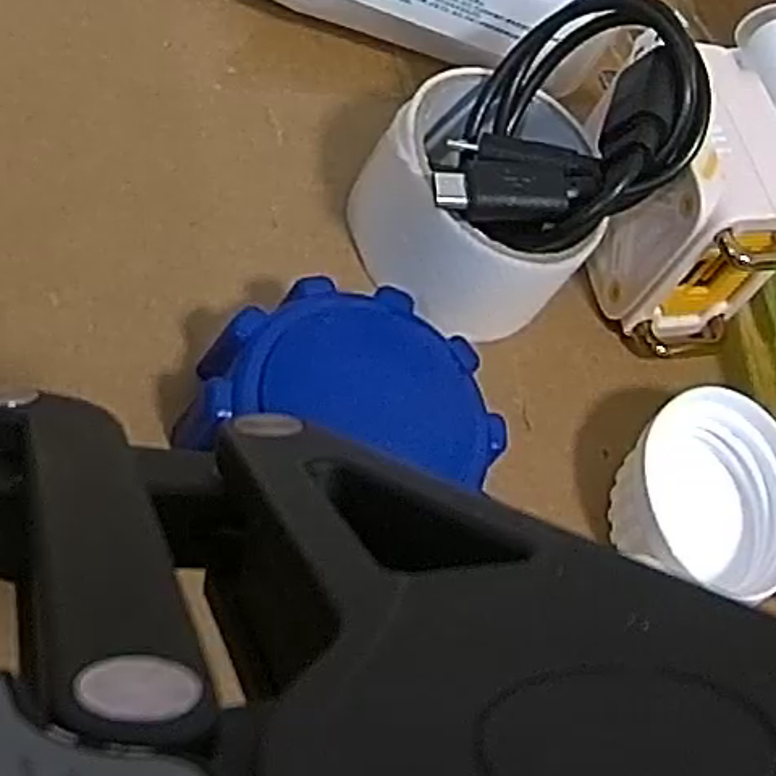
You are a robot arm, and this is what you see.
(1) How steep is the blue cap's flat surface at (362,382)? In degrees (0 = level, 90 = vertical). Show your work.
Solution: Normal (right, down, forward): [0.35, -0.49, -0.80]
Up: [0.41, -0.46, -0.79]
Result: 4°
